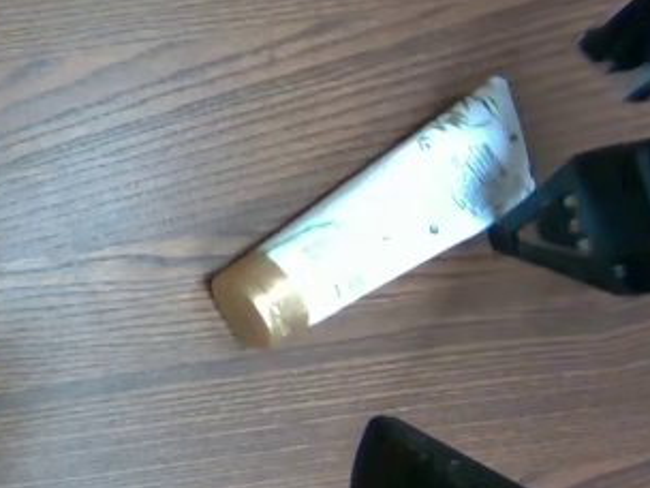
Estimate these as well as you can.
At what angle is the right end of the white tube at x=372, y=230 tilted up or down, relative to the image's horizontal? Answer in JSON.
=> {"direction": "up", "degrees": 35}
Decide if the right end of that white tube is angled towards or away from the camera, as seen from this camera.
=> away
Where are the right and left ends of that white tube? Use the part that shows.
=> x=539, y=112 and x=232, y=328
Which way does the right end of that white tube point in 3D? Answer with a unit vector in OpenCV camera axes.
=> (0.67, -0.52, 0.52)
